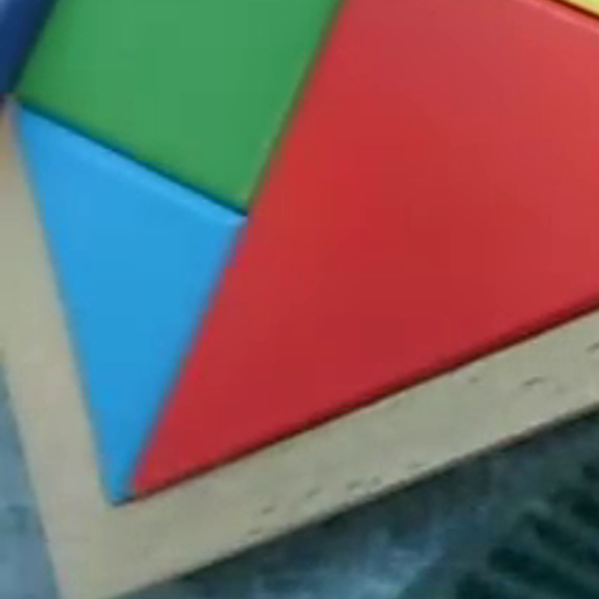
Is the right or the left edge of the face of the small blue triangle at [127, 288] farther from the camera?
The left edge
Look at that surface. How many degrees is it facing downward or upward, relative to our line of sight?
Downward by 1 degree
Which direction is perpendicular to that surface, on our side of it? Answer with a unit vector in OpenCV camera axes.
(-0.56, 0.02, -0.83)
